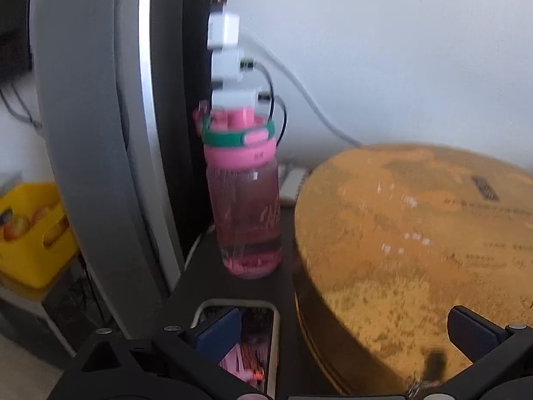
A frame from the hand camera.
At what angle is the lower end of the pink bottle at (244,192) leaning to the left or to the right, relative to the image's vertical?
to the right by 5 degrees

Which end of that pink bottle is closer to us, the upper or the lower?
the upper end

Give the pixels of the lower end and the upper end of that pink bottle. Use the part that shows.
(255,278) and (239,106)

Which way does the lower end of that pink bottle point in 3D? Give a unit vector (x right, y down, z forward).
(0.06, 0.89, 0.46)

